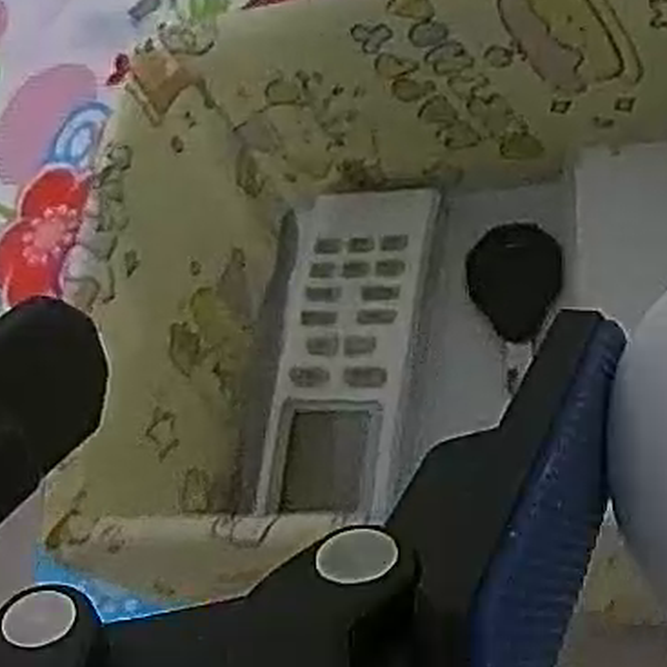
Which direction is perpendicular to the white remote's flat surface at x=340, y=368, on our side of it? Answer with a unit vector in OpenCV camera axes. [-0.45, -0.42, -0.79]
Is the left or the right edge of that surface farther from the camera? Left
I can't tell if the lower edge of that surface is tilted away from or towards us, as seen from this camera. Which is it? Towards
